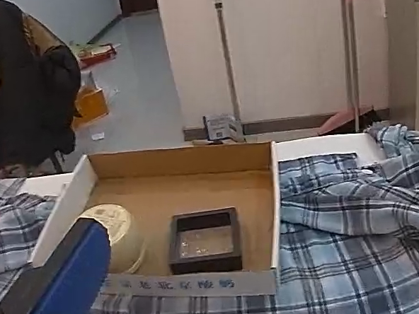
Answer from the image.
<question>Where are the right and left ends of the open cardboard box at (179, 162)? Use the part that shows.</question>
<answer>(271, 155) and (88, 168)</answer>
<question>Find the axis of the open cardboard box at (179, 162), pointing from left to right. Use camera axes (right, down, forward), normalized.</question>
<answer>x=0.97, y=-0.08, z=-0.22</answer>
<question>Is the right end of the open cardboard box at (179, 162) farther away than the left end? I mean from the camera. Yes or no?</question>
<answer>no</answer>
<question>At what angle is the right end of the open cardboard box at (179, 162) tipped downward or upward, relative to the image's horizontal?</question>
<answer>4 degrees upward</answer>
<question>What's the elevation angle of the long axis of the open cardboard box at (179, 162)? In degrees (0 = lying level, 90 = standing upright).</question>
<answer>1 degree</answer>
